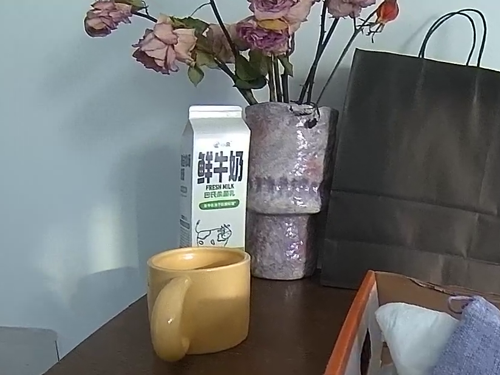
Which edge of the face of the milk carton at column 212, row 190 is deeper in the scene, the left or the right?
Right

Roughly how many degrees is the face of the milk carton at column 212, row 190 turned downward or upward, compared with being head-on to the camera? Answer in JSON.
{"direction": "down", "degrees": 4}

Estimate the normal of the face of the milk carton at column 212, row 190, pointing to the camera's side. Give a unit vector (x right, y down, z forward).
x=0.35, y=0.06, z=-0.93

